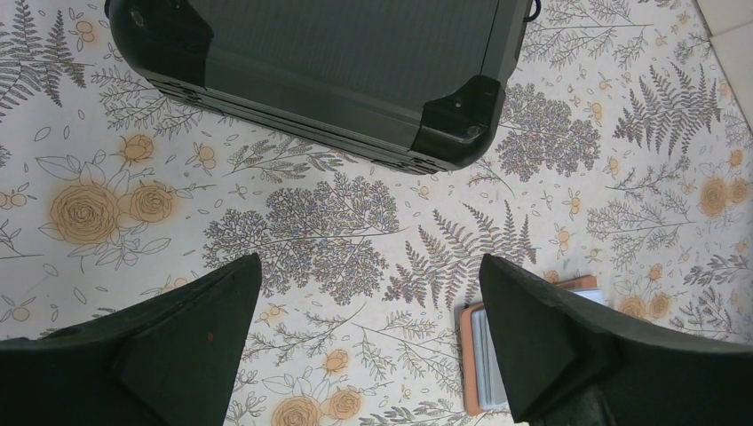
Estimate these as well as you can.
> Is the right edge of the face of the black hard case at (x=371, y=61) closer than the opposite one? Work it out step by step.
Normal (right, down, forward): [0.21, 0.04, -0.98]
Result: no
